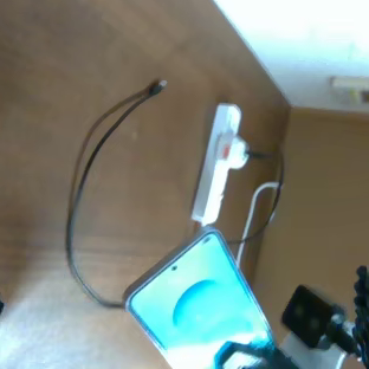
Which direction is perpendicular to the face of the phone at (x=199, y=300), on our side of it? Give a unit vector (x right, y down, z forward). (0.50, 0.33, -0.80)
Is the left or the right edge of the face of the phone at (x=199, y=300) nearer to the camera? left
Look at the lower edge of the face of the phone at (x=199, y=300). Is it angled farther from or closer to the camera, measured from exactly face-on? farther
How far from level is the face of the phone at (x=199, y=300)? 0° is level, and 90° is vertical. 29 degrees
